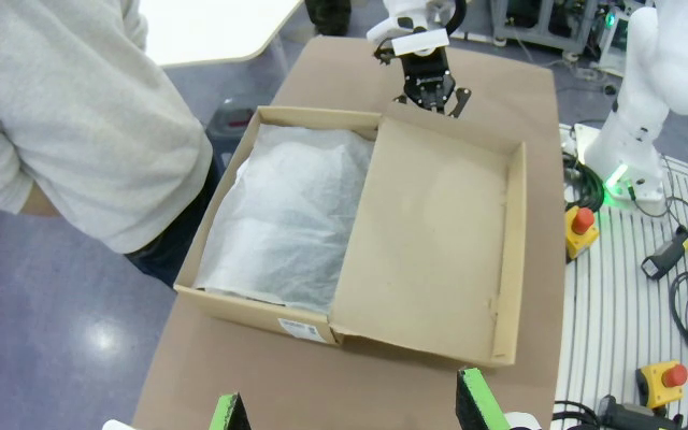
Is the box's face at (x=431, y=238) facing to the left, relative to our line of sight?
No

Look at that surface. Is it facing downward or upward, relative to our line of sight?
Up

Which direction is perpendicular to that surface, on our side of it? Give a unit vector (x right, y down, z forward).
x=0.18, y=-0.40, z=-0.90

